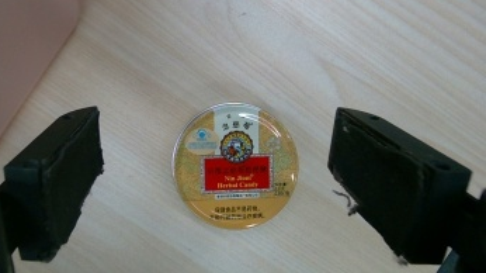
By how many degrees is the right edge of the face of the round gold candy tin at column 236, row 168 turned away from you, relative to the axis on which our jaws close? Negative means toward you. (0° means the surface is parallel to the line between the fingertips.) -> 2
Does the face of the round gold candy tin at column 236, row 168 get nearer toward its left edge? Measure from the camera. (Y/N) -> Y
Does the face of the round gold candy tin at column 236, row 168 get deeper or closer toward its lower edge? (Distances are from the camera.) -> deeper
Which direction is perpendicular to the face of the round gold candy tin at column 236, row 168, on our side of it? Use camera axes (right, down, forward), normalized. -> (0.22, 0.13, -0.97)
